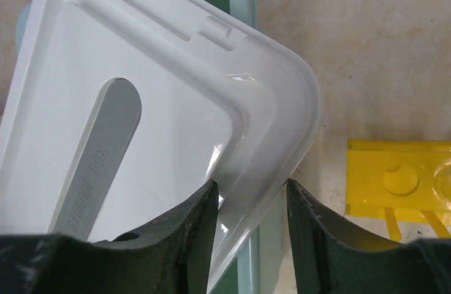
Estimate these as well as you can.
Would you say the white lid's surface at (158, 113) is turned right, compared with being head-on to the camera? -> no
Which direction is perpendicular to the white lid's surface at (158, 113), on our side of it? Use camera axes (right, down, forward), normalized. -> (-0.41, 0.06, -0.91)
